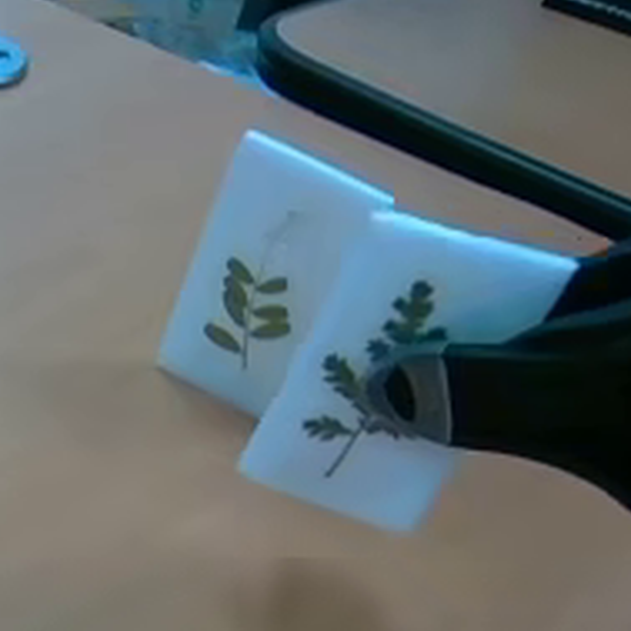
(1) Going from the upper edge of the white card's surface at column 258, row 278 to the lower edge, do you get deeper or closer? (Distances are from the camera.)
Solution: deeper
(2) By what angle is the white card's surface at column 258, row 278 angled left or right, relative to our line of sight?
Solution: left by 26°
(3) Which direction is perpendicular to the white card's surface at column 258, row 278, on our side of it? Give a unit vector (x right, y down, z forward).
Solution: x=-0.40, y=0.29, z=-0.87
